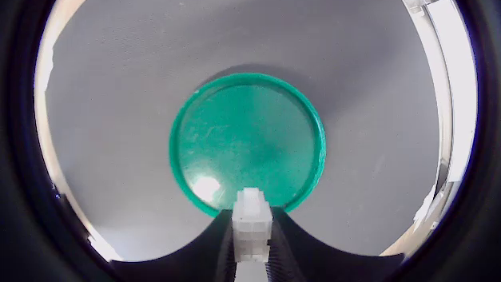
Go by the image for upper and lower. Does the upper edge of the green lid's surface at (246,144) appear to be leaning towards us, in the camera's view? yep
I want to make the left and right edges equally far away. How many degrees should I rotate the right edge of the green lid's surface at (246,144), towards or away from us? turn it 3° towards us
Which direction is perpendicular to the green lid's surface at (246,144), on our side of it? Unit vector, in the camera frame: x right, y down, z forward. x=0.07, y=0.16, z=-0.98
